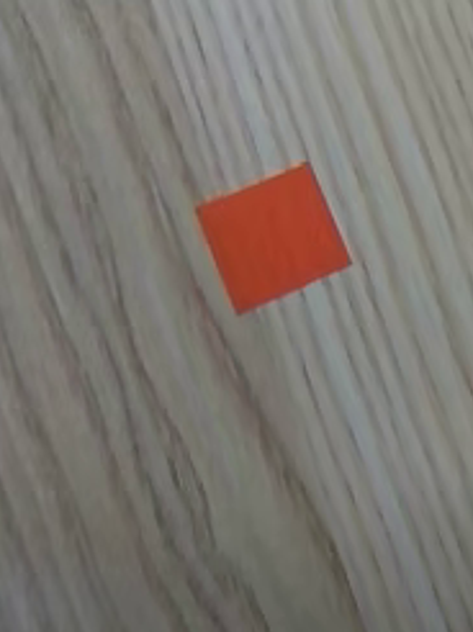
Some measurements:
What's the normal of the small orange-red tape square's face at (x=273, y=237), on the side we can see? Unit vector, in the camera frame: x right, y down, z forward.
x=-0.39, y=-0.41, z=-0.83
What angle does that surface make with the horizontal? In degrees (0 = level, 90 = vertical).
1 deg
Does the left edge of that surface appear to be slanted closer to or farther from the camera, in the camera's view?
farther
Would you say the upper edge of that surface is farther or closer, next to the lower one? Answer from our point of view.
farther
